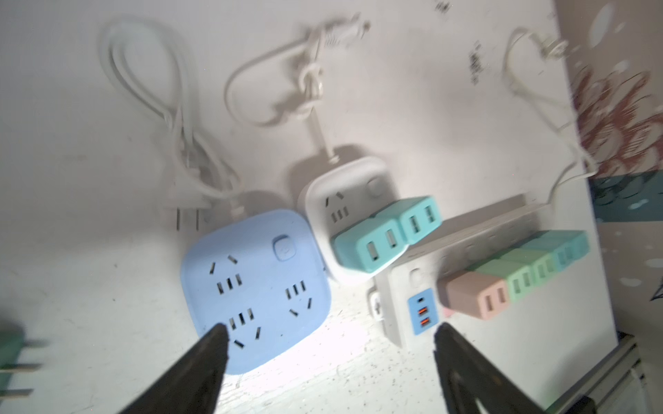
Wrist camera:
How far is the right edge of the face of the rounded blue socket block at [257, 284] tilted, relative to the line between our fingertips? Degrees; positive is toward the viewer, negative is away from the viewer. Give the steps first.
Normal (right, down, forward): [0.40, -0.08, -0.91]
Line between the fingertips: [1.00, 0.00, 0.02]
Result: -23
